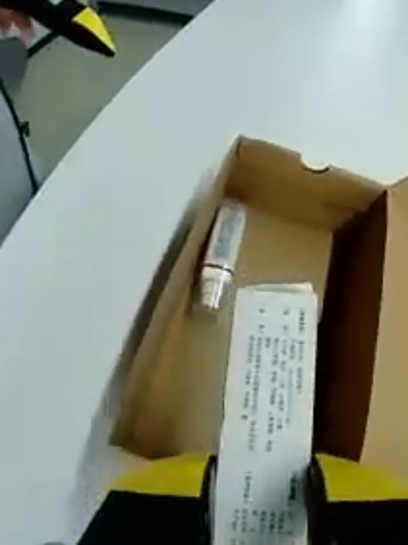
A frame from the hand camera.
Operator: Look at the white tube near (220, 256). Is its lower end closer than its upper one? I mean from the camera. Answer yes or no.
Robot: yes
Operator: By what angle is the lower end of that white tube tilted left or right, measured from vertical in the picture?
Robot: 16° left
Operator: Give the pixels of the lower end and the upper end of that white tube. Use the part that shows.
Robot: (205, 310) and (236, 201)
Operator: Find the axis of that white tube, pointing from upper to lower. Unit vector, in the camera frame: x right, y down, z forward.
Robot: x=-0.25, y=0.84, z=-0.48
